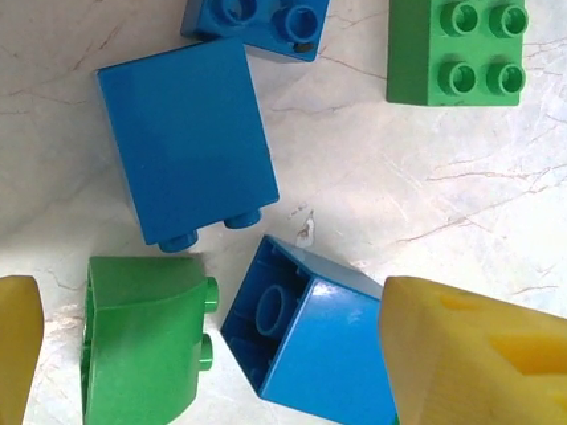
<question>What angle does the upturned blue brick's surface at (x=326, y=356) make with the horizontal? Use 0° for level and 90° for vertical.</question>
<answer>1°</answer>
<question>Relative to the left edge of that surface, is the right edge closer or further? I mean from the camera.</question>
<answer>further</answer>
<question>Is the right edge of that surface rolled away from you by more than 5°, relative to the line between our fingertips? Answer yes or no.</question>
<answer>yes</answer>
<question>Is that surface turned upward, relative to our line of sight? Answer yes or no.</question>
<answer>no</answer>
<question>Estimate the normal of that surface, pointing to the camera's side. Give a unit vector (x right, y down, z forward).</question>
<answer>[0.39, 0.27, -0.88]</answer>
